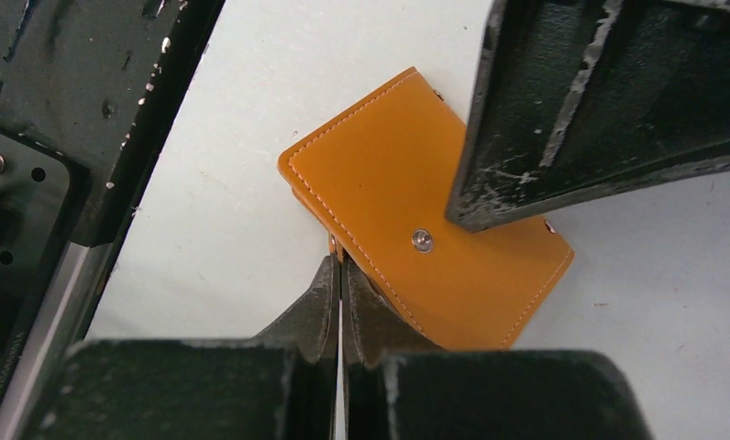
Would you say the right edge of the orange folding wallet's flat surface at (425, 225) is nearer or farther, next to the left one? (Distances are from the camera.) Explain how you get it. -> Normal (right, down, forward): [0.40, -0.25, -0.88]
Result: Farther.
